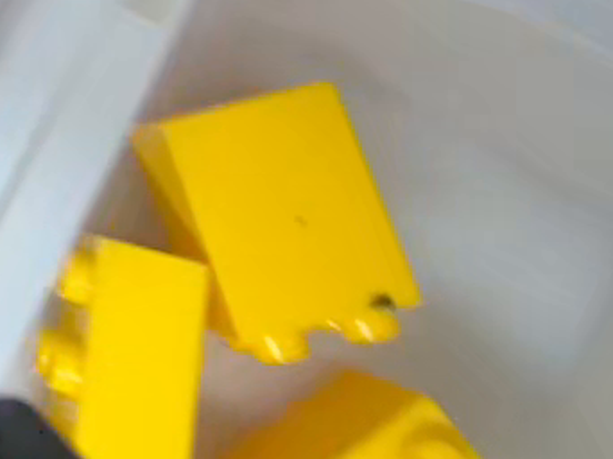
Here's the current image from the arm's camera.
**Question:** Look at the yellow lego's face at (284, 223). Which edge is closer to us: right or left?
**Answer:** left

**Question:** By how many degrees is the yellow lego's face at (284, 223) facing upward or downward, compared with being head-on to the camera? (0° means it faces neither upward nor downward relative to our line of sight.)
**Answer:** 1 degree down

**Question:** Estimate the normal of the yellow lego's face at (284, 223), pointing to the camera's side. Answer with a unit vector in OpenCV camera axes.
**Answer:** (0.30, 0.02, -0.95)

